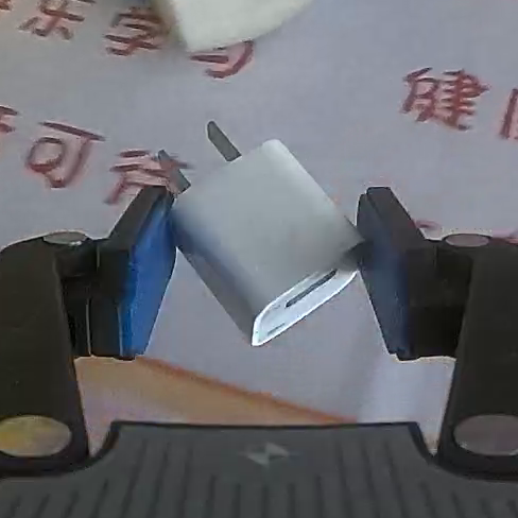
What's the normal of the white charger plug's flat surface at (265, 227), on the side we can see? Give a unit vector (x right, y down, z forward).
x=0.00, y=-0.38, z=-0.92
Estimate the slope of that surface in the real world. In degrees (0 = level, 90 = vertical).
5°
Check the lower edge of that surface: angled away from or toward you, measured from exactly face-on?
Toward
